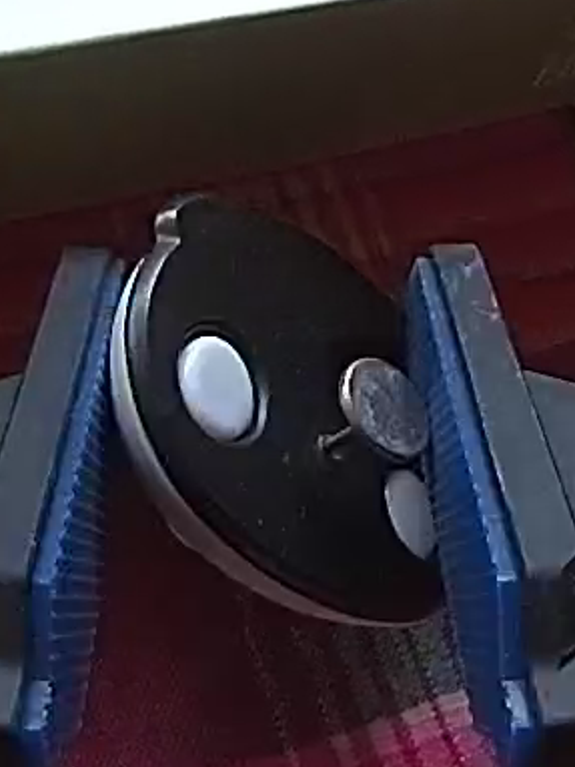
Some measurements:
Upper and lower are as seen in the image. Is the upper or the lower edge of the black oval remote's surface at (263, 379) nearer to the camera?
lower
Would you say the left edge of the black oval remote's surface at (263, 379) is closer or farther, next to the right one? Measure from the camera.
closer
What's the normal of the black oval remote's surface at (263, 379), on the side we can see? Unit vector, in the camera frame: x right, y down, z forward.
(0.54, -0.38, -0.75)
